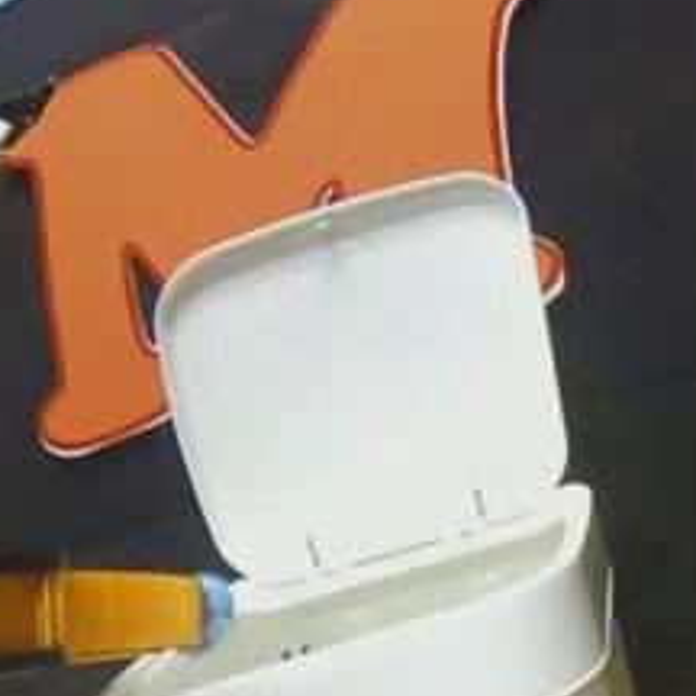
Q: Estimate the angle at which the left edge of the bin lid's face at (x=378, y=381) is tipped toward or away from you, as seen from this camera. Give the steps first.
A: Normal (right, down, forward): (-0.23, 0.06, -0.97)
Result: away from me by 11 deg
